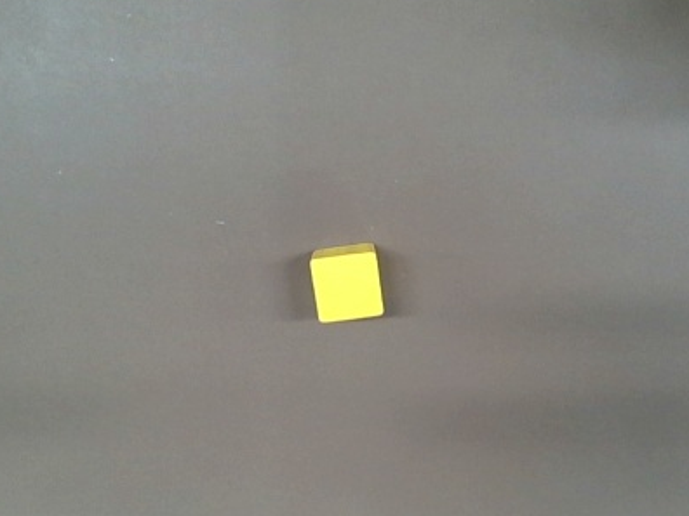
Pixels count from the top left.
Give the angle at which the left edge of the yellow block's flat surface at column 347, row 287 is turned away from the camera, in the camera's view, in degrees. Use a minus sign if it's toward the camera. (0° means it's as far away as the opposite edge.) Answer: 0
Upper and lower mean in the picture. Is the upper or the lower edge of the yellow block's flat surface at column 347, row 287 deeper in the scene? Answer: lower
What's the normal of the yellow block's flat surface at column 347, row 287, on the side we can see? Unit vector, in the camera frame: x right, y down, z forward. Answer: (0.00, 0.13, -0.99)
